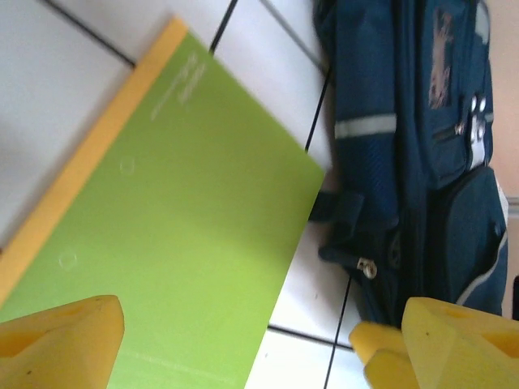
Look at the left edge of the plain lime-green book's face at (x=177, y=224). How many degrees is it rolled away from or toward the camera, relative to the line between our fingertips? Toward the camera by 43 degrees
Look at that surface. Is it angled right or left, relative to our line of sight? Right
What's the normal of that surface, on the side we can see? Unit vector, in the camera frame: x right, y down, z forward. (0.68, 0.00, -0.74)
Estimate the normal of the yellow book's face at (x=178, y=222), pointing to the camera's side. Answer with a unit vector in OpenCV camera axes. (0.68, 0.00, -0.74)
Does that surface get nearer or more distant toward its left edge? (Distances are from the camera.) Nearer
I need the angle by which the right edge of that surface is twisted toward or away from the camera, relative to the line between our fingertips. Away from the camera by 43 degrees
